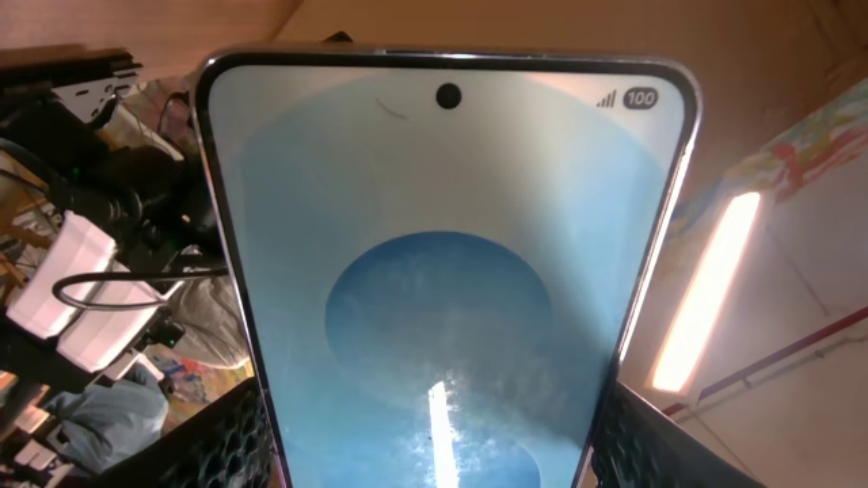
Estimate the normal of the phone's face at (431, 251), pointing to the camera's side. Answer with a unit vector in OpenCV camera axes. (0.00, 0.45, -0.89)
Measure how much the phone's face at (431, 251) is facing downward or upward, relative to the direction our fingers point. downward by 1°
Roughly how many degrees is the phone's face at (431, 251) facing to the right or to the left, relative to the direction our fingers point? 0°
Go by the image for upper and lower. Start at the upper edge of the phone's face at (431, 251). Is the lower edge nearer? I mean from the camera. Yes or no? no
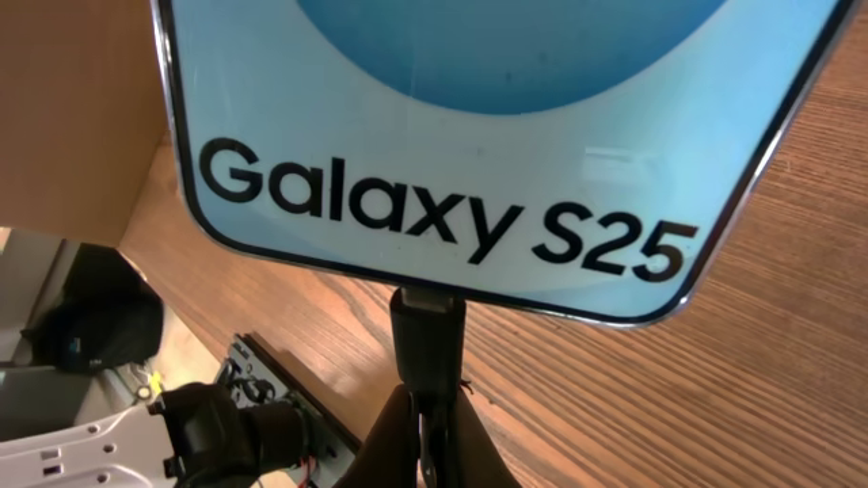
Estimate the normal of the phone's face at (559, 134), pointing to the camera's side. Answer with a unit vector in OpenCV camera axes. (-0.14, 0.46, -0.88)
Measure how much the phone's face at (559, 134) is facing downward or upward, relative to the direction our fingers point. downward by 3°
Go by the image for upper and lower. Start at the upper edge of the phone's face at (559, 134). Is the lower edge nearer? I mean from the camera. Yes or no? no
